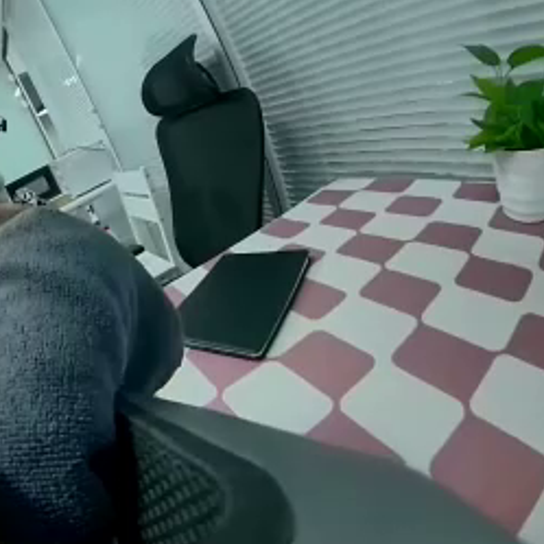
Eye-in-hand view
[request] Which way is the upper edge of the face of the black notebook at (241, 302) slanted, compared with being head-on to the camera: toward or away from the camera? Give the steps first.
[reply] Normal (right, down, forward): (-0.18, -0.84, -0.52)
Result: away from the camera
